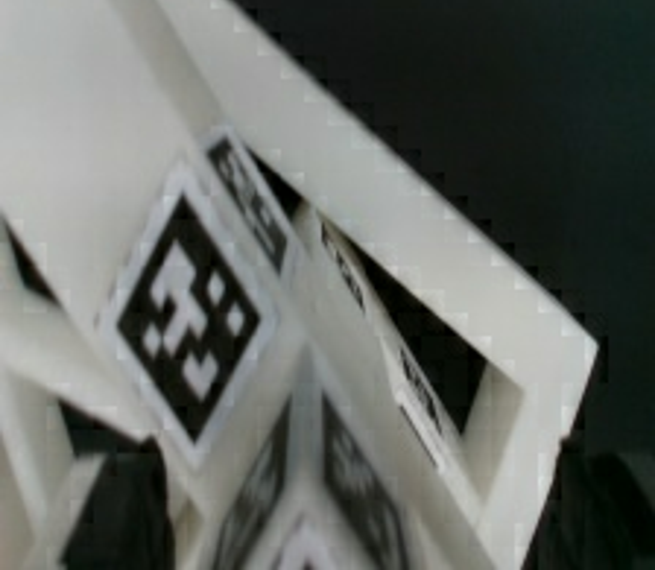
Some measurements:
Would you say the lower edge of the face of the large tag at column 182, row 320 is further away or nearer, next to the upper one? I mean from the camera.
Further away.
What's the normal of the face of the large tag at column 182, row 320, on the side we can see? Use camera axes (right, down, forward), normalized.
(0.00, 0.23, -0.97)
